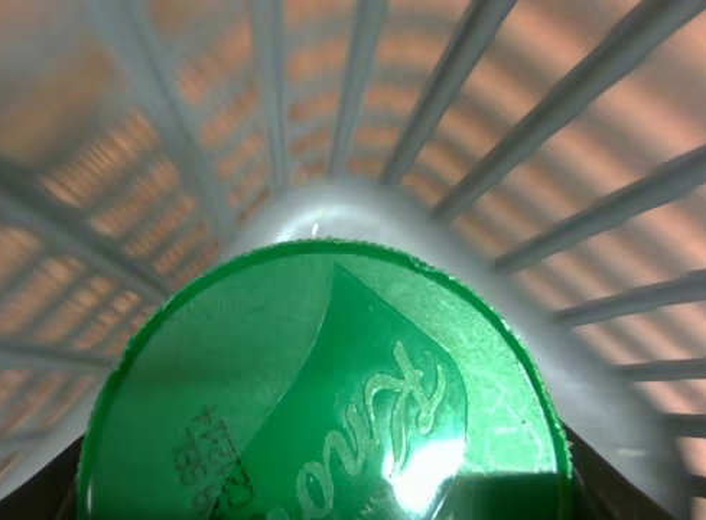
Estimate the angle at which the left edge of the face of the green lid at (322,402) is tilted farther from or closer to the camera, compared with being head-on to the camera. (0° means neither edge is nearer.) closer by 3 deg
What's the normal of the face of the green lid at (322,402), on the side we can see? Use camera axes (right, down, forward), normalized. x=0.12, y=-0.25, z=-0.96
